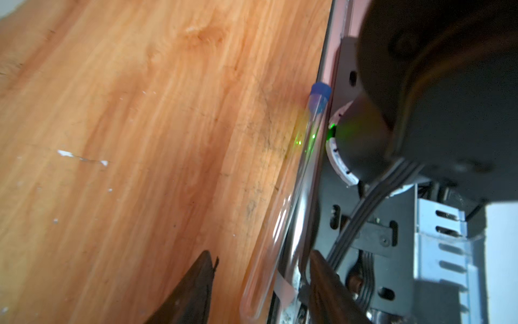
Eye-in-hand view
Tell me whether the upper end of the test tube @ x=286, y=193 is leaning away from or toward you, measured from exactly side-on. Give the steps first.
Ends: upper x=322, y=82; lower x=245, y=322
Axis, lower to upper (right, down, forward): [0.36, -0.90, 0.24]
Result: away
